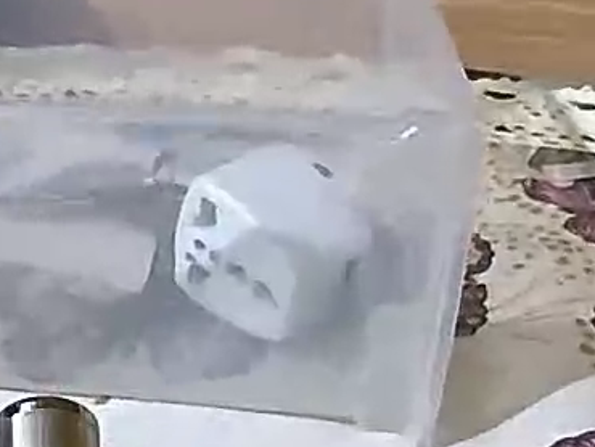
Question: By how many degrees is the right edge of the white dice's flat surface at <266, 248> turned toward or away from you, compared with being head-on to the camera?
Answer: 6 deg toward.

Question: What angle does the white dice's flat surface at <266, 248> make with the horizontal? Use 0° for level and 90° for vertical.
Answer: 88 deg.

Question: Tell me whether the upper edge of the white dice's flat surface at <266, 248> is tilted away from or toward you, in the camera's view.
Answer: Toward.

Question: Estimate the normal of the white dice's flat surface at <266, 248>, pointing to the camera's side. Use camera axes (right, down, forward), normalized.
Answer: [-0.06, 0.50, -0.86]

